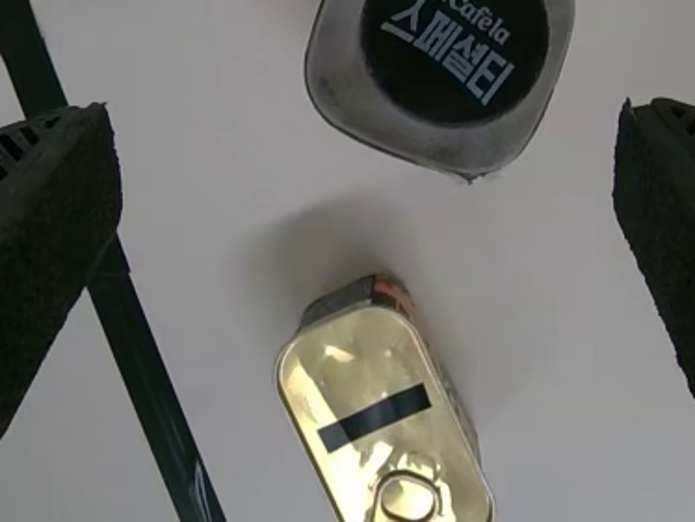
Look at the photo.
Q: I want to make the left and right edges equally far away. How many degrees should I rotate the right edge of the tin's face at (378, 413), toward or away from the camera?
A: Turn it away from the camera by 2 degrees.
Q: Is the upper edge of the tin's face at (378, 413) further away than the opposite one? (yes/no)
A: No.
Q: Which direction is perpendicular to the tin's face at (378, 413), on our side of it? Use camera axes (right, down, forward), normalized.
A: x=-0.08, y=0.29, z=-0.95
